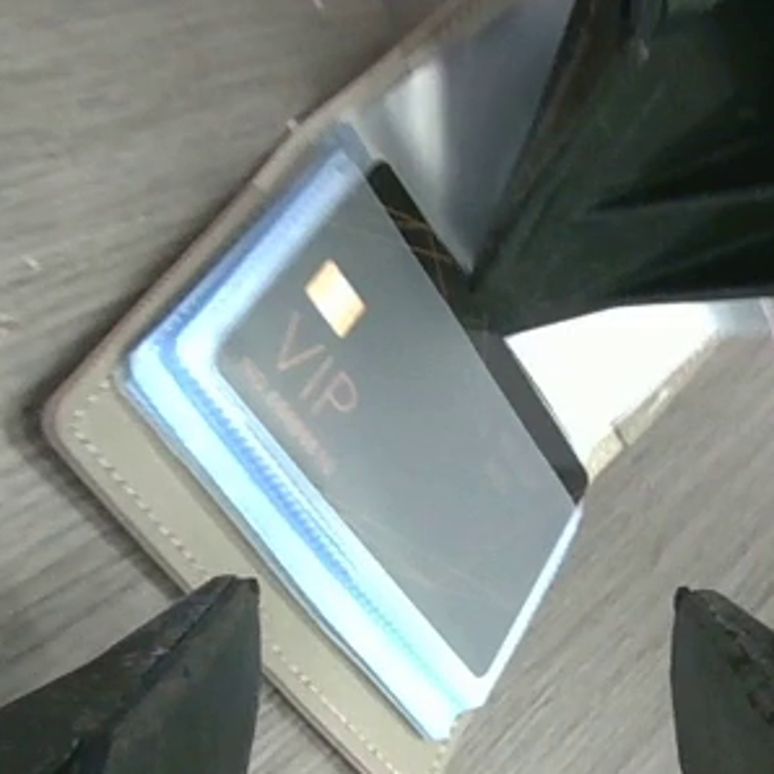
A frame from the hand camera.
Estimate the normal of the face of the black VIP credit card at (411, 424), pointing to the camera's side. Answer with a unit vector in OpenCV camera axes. [0.68, -0.16, -0.72]
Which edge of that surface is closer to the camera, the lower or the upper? lower
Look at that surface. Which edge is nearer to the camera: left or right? left
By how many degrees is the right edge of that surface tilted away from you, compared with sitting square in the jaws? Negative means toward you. 47
